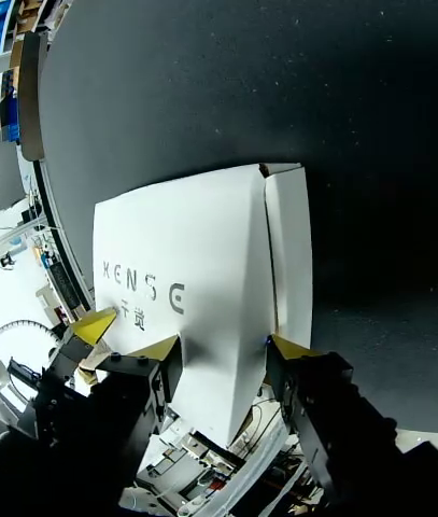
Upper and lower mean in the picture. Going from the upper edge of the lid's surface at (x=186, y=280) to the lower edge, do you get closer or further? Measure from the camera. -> Further.
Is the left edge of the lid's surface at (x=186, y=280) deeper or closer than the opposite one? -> Deeper.
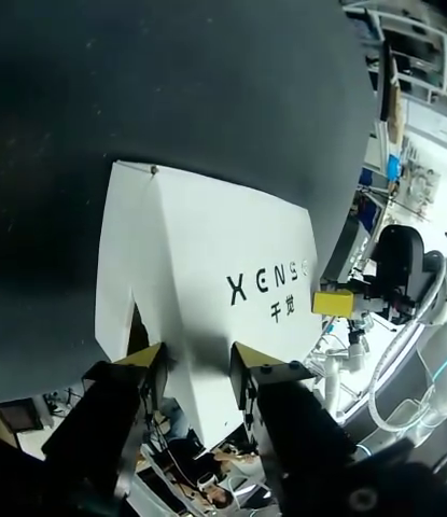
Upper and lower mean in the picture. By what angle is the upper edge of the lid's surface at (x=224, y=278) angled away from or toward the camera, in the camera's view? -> Away by 3°.
